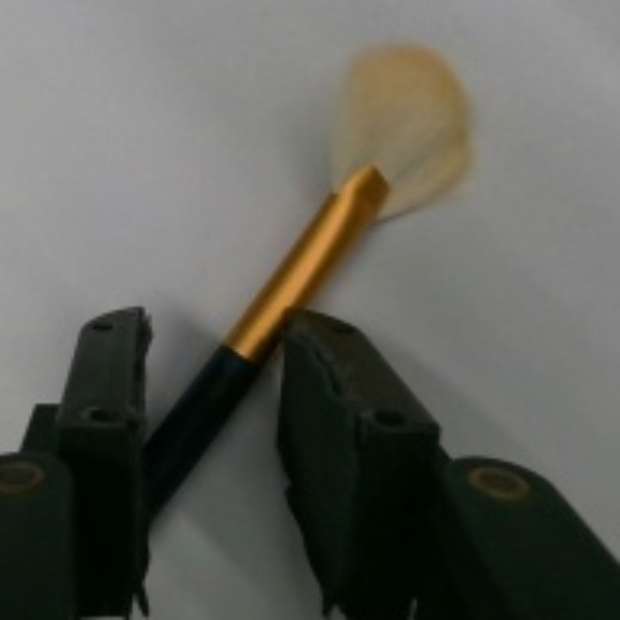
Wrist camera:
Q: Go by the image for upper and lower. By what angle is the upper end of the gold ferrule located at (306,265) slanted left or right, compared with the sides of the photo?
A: Right by 38°
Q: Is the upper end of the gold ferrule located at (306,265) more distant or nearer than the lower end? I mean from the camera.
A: More distant
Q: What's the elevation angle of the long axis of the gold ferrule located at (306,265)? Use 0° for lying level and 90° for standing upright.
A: 4°
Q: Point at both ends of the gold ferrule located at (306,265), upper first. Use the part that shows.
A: (379,172) and (237,353)
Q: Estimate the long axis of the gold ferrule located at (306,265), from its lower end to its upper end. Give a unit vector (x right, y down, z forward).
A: x=0.60, y=-0.79, z=0.12
